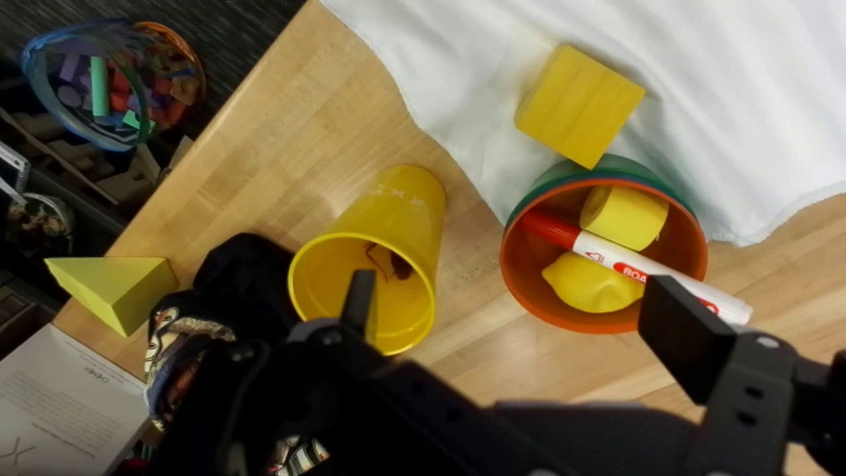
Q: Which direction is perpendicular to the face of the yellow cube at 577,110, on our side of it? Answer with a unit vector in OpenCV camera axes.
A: (-0.18, 0.31, -0.93)
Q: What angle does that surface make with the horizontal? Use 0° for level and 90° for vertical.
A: 13°.
